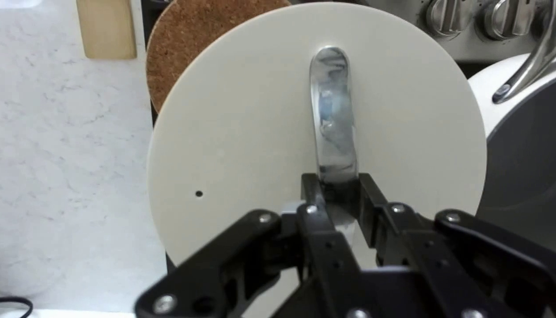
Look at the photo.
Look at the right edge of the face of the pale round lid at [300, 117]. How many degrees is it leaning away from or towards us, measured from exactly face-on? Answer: 6 degrees away
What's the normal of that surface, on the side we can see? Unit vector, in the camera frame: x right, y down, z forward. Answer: [0.04, 0.26, -0.96]
